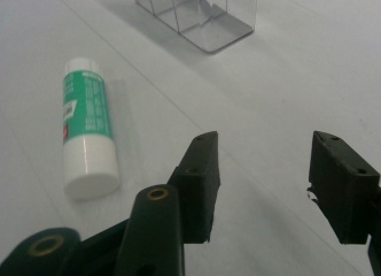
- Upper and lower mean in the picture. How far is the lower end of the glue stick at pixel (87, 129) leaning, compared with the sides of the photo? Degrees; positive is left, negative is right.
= -6
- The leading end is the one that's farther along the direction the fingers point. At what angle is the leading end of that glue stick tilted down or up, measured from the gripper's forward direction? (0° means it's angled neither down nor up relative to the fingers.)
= 39 deg up.
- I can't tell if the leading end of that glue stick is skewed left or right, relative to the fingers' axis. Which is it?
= Left.
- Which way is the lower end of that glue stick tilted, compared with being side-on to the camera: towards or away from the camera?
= Towards.
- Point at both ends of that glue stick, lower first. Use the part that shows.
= (95, 197) and (80, 57)
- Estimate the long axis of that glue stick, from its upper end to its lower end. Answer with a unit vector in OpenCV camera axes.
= [0.28, 0.77, -0.57]
